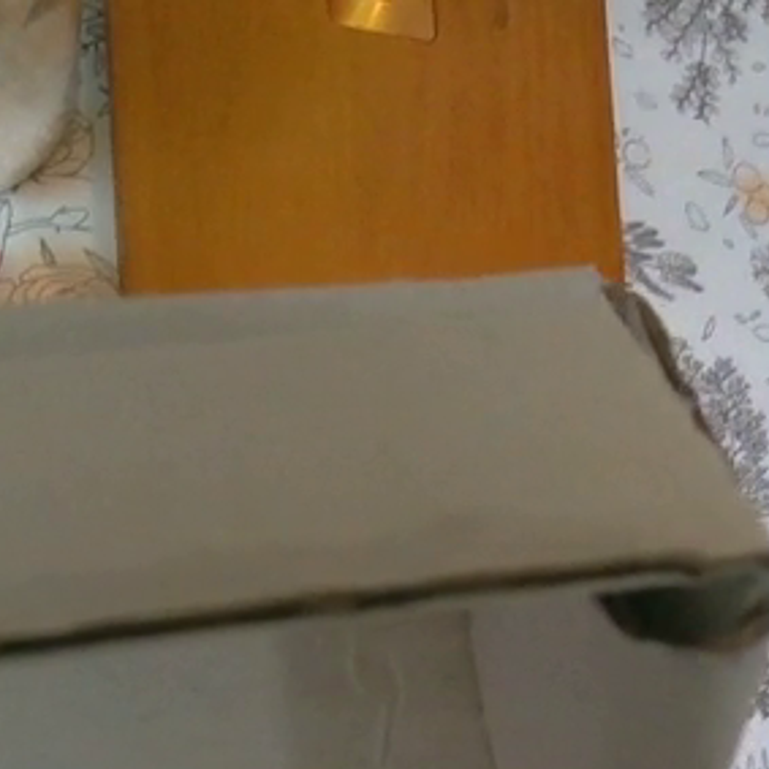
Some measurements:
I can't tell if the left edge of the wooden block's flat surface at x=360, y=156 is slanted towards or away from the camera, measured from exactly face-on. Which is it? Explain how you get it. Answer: Normal (right, down, forward): (0.27, -0.25, -0.93)
Result: Towards the camera.
